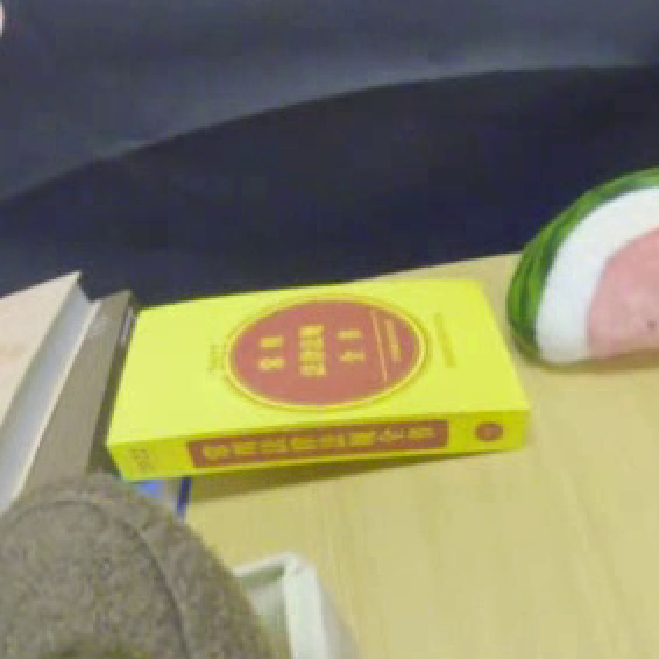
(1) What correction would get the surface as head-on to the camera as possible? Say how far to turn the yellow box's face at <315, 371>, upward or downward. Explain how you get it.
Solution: Normal (right, down, forward): (-0.07, -0.81, -0.58)
Result: turn it 51 deg down
